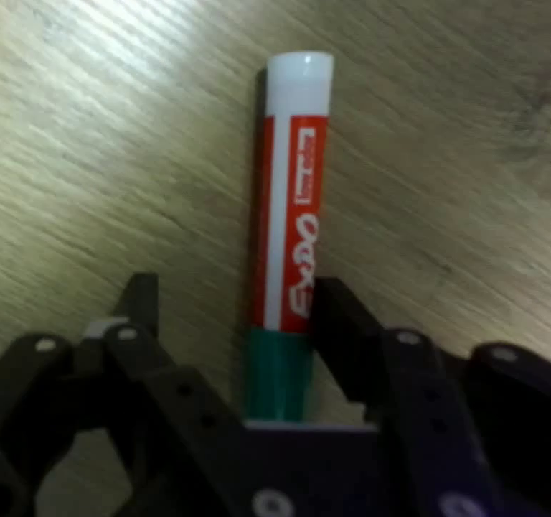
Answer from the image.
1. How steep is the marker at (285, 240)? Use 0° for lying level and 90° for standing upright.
2 deg
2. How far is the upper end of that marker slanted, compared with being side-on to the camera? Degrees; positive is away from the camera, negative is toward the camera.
-5
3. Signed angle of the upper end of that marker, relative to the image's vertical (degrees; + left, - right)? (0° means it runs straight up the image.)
-4
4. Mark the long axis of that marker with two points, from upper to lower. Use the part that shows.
(300, 51) and (271, 422)
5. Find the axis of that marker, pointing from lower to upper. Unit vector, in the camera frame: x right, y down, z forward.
x=0.07, y=-0.99, z=-0.11
